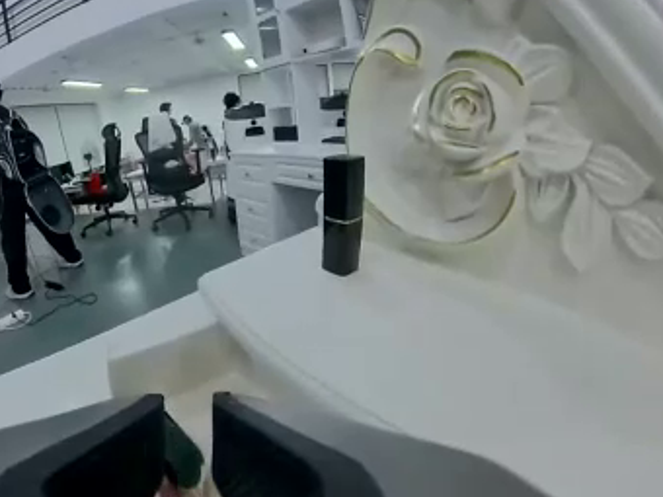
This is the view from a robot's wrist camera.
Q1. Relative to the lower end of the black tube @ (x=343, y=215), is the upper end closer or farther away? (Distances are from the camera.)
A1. Closer

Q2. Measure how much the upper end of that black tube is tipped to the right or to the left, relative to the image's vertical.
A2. 4° right

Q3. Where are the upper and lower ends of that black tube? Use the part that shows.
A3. (x=345, y=154) and (x=338, y=275)

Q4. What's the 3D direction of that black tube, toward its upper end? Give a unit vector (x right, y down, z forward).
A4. (0.07, -0.91, -0.41)

